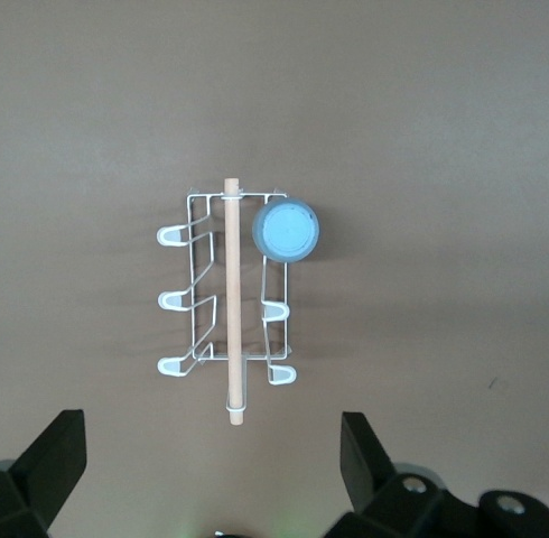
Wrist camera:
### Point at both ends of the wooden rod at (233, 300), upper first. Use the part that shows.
(231, 178) and (236, 425)

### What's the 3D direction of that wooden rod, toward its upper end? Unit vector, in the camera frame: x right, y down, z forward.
(-0.01, -0.99, -0.16)

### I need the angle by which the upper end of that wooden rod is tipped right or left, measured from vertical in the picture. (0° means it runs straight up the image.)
1 degree left.

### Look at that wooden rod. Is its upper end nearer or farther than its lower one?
Nearer.

